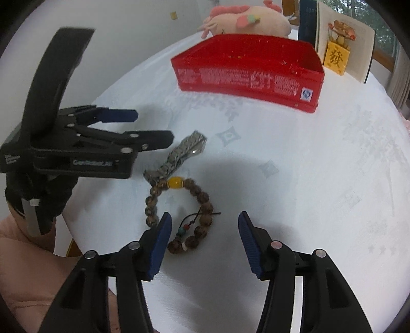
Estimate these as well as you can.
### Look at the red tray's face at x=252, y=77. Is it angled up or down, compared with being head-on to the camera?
down

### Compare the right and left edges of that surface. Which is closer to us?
the right edge

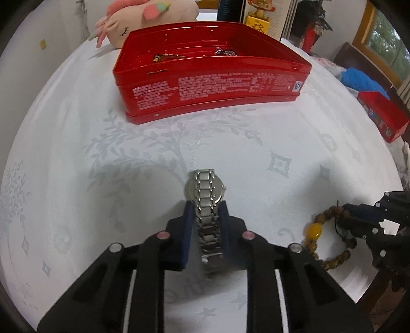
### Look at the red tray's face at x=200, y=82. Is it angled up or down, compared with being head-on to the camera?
down

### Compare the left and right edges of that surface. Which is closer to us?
the left edge

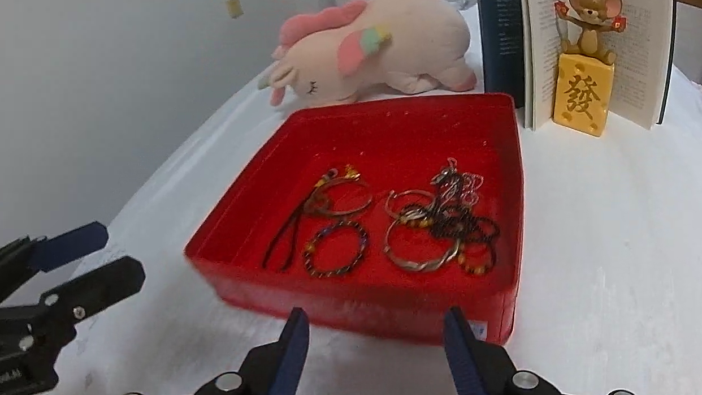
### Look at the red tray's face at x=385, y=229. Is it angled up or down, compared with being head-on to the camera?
up

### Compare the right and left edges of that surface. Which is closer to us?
the right edge

